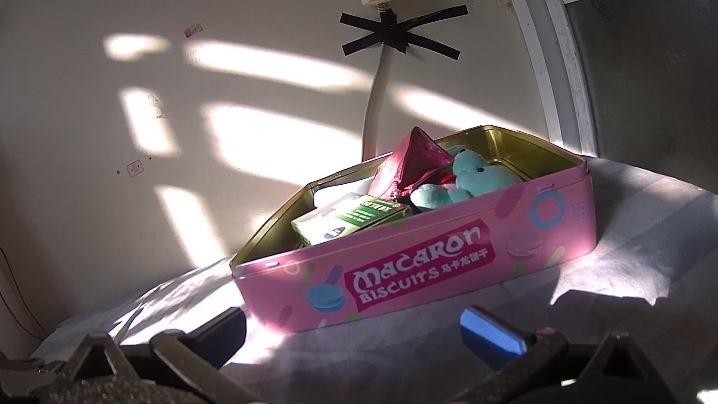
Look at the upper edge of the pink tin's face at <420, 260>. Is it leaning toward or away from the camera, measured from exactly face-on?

Toward

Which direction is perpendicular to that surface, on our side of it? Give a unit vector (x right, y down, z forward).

(-0.10, 0.31, -0.95)

